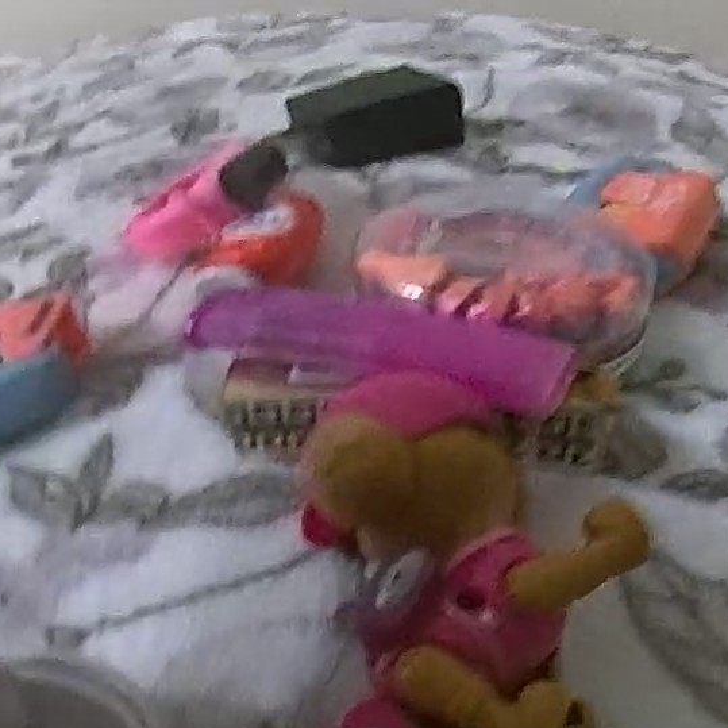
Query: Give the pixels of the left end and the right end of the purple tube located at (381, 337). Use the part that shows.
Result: (188, 312) and (571, 382)
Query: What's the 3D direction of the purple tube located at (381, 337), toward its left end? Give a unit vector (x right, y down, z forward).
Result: x=-0.91, y=-0.20, z=0.37
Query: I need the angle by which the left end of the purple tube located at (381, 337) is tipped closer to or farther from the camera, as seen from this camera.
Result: farther from the camera by 22 degrees
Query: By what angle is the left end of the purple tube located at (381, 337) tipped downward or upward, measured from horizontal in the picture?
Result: upward by 10 degrees
